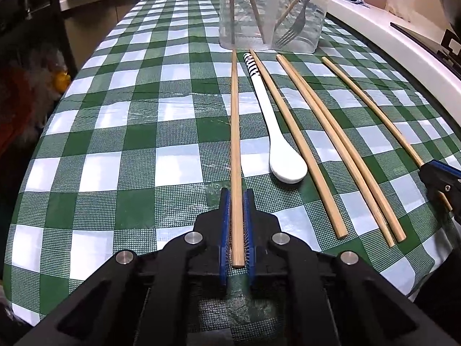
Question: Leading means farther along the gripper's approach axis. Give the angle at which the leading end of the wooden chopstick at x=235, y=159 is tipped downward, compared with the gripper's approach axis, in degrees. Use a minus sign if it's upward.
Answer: -30

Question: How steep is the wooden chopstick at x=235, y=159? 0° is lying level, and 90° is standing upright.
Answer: 2°.

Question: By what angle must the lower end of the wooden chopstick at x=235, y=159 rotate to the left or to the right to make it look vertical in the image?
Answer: Turn it 1° left.

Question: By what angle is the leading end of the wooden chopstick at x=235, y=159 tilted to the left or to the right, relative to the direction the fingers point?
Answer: 1° left.

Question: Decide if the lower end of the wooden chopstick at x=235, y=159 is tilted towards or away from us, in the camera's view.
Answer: Towards.

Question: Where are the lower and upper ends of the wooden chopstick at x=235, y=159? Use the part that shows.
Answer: x=237, y=268 and x=234, y=49

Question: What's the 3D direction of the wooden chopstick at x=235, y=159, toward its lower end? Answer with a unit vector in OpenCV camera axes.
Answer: x=0.00, y=0.81, z=-0.58

